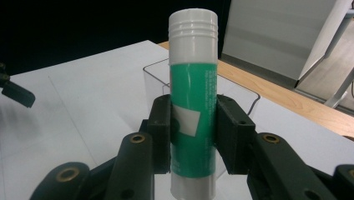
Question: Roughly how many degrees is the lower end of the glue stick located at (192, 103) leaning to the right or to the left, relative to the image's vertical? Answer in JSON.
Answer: {"direction": "left", "degrees": 1}

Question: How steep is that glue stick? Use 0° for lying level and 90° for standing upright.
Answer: 56°

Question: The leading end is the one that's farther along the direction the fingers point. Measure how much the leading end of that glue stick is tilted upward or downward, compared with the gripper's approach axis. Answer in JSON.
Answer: {"direction": "up", "degrees": 75}

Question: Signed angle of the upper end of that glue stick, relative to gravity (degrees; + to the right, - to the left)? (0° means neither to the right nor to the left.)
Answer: -4

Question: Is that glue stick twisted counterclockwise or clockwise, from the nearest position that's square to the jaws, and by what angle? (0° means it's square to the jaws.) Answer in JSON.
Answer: {"direction": "none", "degrees": 0}

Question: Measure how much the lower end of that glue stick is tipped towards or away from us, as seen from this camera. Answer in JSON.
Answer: {"direction": "away", "degrees": 5}

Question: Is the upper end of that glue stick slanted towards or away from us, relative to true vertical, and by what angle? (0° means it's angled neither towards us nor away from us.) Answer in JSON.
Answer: {"direction": "away", "degrees": 34}

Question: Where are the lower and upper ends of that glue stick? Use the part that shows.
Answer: (191, 199) and (193, 8)

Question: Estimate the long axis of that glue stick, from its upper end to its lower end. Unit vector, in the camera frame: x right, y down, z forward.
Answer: (0.00, 1.00, 0.06)

